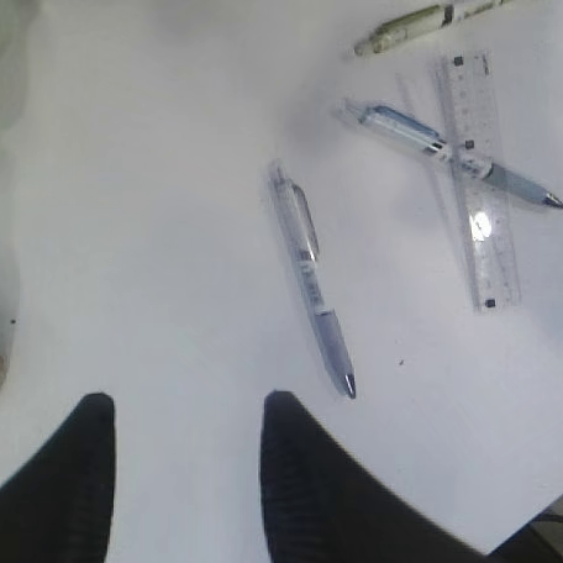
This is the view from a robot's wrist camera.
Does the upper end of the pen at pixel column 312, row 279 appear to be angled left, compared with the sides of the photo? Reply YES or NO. YES
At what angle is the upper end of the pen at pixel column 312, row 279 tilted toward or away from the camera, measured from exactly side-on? toward by 5°
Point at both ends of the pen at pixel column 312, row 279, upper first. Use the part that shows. column 277, row 162 and column 348, row 399
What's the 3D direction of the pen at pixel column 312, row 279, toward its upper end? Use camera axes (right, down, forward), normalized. (-0.28, -0.96, -0.07)
